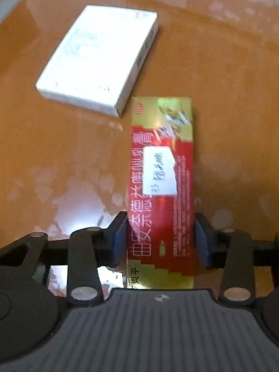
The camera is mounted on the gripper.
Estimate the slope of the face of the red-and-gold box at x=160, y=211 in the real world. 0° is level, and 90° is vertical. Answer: 2 degrees
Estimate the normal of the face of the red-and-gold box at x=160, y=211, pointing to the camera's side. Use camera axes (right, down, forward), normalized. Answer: (-0.07, -0.16, -0.98)
